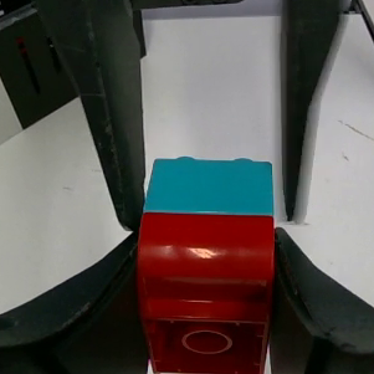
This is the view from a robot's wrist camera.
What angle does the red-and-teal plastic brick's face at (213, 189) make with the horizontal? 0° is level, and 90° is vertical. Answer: 3 degrees.
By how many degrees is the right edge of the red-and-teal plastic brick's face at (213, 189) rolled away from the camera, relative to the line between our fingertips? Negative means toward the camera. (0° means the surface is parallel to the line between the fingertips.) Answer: 0
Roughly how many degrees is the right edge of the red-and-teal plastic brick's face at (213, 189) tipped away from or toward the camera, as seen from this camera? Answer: Toward by 1 degree.
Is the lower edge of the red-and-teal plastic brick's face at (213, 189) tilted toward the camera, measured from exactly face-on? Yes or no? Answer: Yes.
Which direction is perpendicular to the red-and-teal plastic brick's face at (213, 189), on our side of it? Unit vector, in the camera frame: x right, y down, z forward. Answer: (-0.06, -0.62, -0.78)
